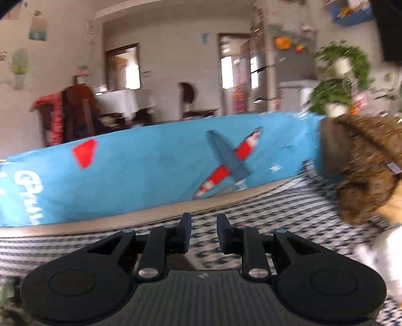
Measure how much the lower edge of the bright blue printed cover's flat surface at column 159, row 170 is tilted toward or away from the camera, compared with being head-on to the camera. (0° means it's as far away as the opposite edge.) 2° away from the camera
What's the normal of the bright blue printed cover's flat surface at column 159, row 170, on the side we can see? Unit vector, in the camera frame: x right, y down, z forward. [0.22, 0.00, -0.97]
